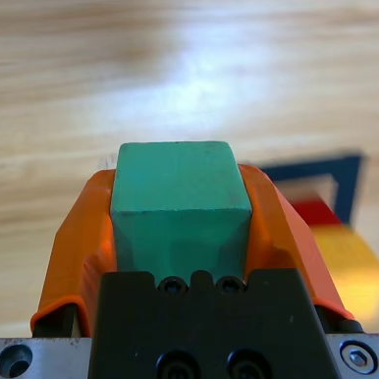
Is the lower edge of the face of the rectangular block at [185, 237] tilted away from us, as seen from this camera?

Yes.

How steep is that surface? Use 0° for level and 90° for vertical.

5 deg.

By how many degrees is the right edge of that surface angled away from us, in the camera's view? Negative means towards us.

5

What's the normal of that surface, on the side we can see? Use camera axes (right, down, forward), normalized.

x=0.07, y=0.55, z=-0.83

